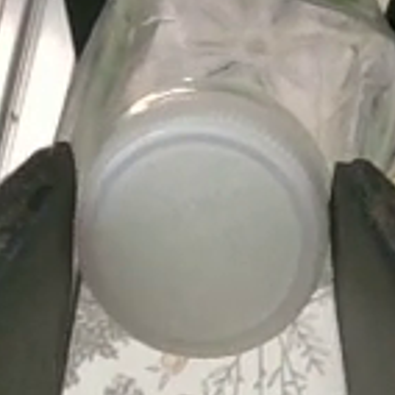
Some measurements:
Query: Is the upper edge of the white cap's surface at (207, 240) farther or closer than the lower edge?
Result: Closer
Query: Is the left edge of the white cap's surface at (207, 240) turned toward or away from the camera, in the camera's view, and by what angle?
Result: 1 degree away
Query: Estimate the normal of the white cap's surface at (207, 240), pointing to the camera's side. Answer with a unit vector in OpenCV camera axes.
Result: x=-0.03, y=0.33, z=-0.94
